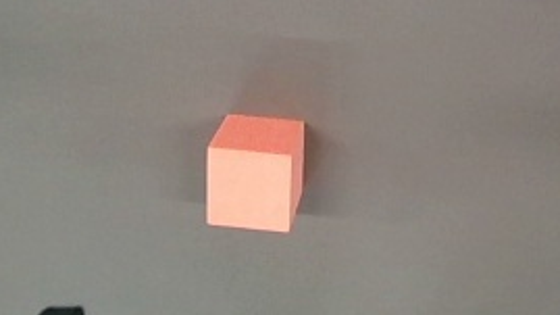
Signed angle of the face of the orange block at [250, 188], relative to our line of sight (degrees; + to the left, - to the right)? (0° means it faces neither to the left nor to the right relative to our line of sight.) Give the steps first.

Normal (right, down, forward): (-0.17, 0.44, -0.88)
Result: 13

